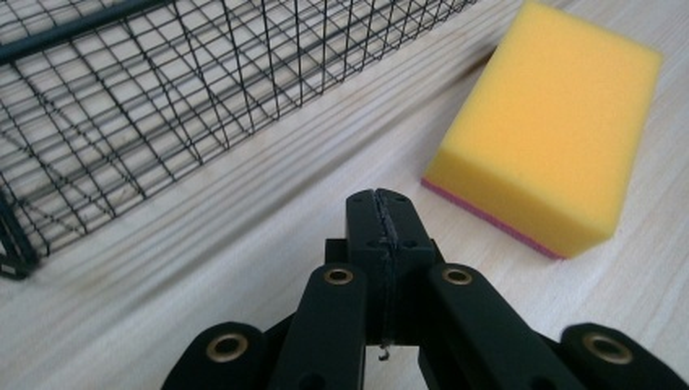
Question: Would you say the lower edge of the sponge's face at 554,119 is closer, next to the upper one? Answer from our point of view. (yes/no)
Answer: yes

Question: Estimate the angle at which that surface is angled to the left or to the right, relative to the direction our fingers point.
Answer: 7° right

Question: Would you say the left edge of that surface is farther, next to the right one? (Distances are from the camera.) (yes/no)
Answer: no

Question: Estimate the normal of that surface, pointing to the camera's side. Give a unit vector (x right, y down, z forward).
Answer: (0.09, -0.43, -0.90)

